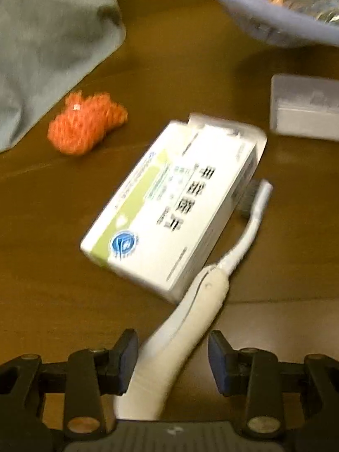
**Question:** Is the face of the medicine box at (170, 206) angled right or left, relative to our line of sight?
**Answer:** Left.

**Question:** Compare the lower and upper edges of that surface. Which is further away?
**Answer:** Upper.

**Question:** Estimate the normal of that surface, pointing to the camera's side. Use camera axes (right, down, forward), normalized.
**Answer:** x=-0.25, y=-0.46, z=-0.85

